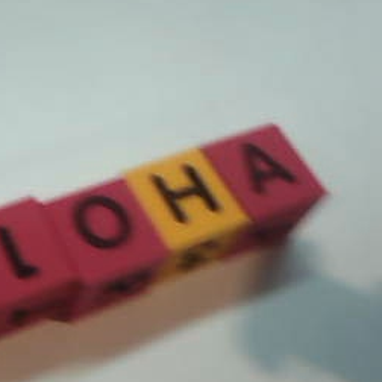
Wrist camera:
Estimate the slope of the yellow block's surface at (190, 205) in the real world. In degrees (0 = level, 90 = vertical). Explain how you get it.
Normal (right, down, forward): x=0.31, y=-0.52, z=-0.79
Up: x=0.30, y=-0.52, z=-0.80
Result: 1°

